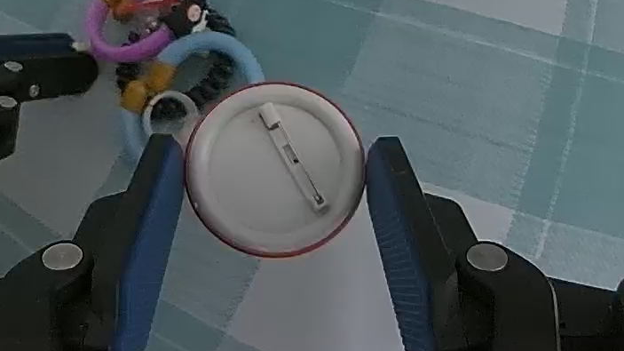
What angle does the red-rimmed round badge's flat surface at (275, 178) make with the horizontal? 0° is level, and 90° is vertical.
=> 15 degrees
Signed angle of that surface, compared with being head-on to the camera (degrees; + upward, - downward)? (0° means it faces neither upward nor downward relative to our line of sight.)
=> 6
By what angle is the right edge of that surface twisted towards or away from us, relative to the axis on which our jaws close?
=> 0 degrees
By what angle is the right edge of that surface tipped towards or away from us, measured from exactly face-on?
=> 0 degrees
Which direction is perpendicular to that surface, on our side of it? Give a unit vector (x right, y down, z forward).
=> (0.06, -0.12, -0.99)
